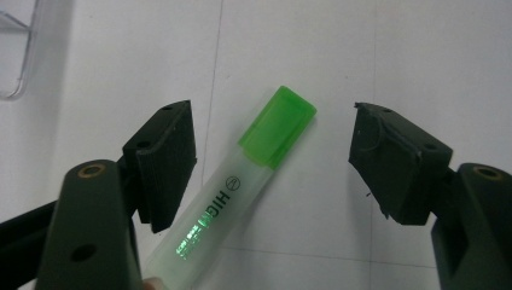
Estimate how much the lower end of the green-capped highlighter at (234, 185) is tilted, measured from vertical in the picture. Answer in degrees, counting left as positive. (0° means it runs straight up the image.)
37

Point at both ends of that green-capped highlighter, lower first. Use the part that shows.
(158, 286) and (300, 97)

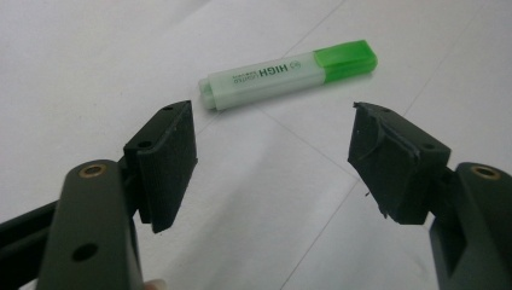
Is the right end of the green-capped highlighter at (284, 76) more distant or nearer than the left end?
more distant

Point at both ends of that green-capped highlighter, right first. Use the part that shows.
(376, 53) and (202, 97)

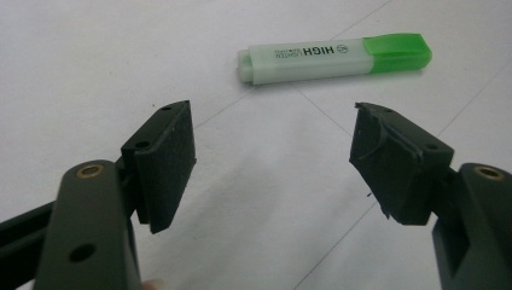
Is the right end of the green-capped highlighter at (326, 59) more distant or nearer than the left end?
more distant

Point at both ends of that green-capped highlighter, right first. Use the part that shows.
(432, 48) and (238, 69)

